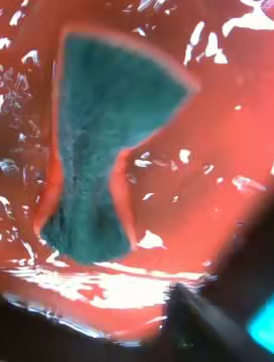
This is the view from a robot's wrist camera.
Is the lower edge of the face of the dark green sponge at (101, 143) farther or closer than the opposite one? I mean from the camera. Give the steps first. Normal (right, down, forward): x=0.17, y=0.31, z=-0.93
Result: Farther.
